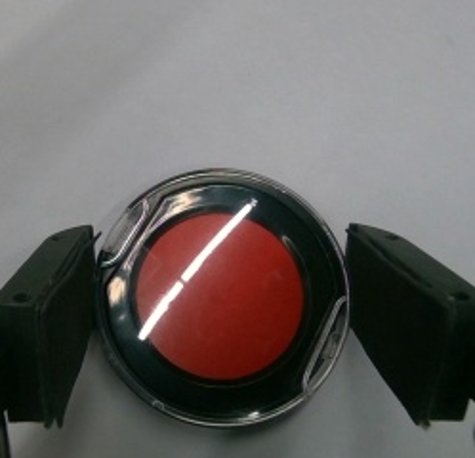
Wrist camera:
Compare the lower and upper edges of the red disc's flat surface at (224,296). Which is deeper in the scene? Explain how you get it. Normal (right, down, forward): x=0.15, y=-0.34, z=-0.93
Result: upper
